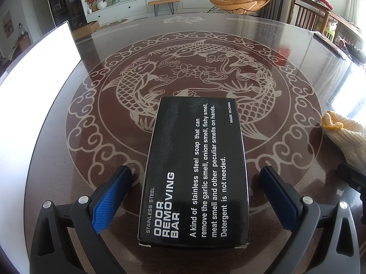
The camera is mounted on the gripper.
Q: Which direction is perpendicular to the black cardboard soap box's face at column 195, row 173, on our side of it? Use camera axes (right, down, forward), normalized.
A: [-0.06, -0.52, -0.85]
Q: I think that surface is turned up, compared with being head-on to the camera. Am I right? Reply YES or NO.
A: YES
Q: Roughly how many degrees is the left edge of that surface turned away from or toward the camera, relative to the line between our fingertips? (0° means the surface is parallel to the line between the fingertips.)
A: Away by 1 degree.
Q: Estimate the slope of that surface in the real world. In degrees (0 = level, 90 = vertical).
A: 1 degree.
